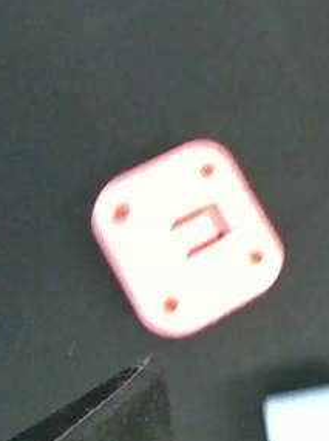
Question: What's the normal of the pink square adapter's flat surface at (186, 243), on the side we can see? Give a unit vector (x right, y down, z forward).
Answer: x=-0.13, y=-0.20, z=-0.97

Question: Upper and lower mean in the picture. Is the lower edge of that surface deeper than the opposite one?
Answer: No

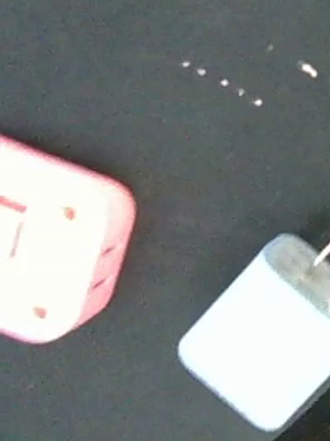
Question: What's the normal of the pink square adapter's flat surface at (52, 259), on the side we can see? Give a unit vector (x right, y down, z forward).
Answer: x=-0.51, y=0.25, z=-0.82

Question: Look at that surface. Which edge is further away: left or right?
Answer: Left

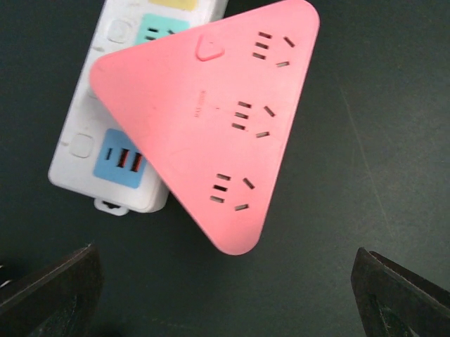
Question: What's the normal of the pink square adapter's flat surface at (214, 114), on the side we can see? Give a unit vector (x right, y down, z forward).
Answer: x=0.04, y=-0.04, z=-1.00

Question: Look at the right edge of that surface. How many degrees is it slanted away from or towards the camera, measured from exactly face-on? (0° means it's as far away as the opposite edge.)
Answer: 0°

